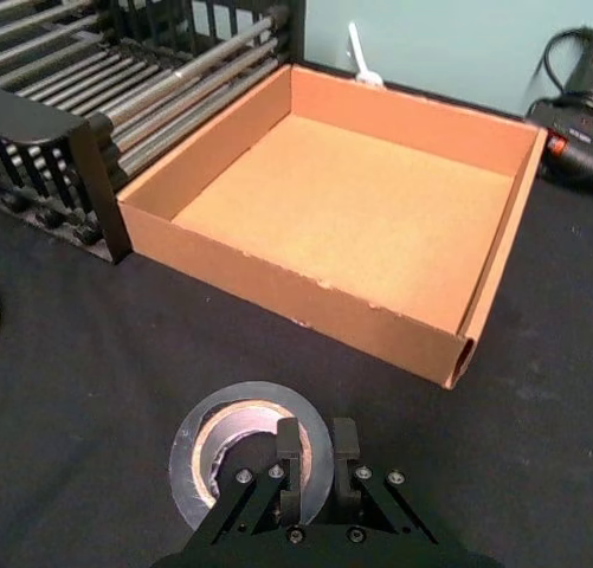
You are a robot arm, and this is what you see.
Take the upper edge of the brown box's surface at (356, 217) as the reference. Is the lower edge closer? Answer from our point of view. yes
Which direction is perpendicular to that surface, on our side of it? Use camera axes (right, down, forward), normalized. x=0.01, y=-0.68, z=-0.74
